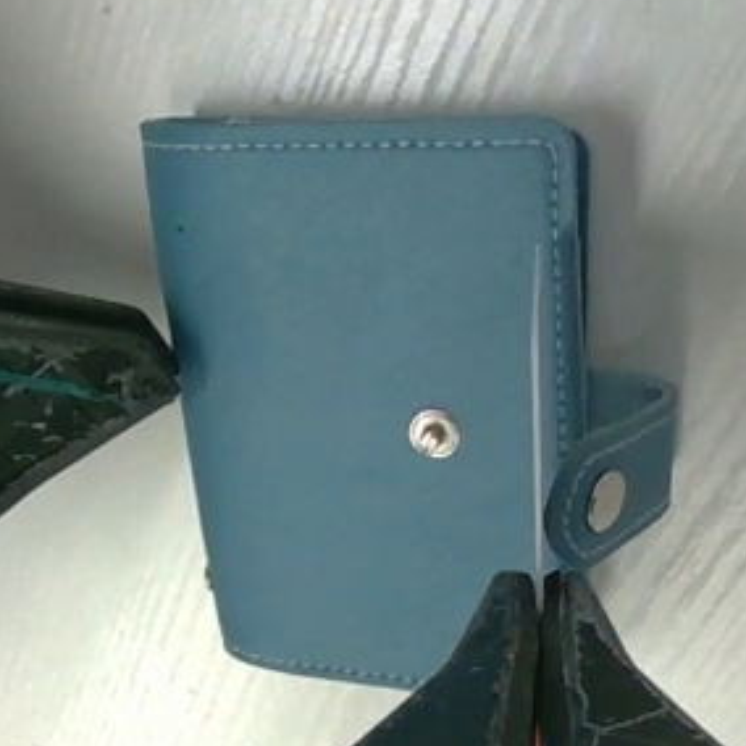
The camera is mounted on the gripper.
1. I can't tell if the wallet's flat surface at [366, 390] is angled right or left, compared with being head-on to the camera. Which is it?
left
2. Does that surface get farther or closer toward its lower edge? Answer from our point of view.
farther
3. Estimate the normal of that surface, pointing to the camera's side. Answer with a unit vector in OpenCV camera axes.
[-0.42, 0.26, -0.87]
